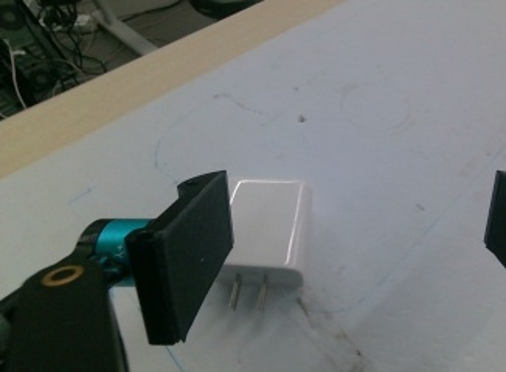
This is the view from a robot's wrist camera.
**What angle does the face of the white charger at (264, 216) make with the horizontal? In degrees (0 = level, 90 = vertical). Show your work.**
Normal (right, down, forward): x=-0.17, y=-0.68, z=-0.72
Up: x=-0.17, y=-0.59, z=-0.79
Result: 7°

